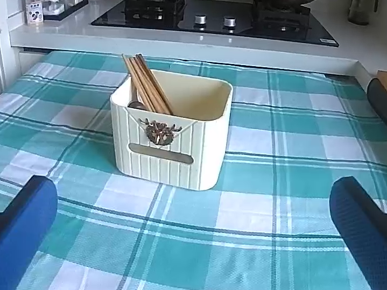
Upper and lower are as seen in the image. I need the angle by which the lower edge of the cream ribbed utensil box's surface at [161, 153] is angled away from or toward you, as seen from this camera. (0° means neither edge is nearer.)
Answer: 40 degrees away.
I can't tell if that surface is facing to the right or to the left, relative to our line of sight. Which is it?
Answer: Left.
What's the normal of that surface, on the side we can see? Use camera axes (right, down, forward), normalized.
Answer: (-0.24, 0.59, -0.77)
